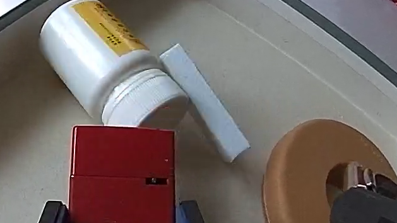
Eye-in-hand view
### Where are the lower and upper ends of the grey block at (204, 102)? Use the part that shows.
(239, 156) and (168, 49)

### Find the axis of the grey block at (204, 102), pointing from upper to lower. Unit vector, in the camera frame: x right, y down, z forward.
[0.54, 0.82, -0.18]

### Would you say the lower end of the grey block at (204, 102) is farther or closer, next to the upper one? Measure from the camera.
Closer.

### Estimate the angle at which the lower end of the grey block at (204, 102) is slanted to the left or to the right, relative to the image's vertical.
Right by 34 degrees.

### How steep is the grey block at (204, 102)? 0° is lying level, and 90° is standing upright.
9 degrees.

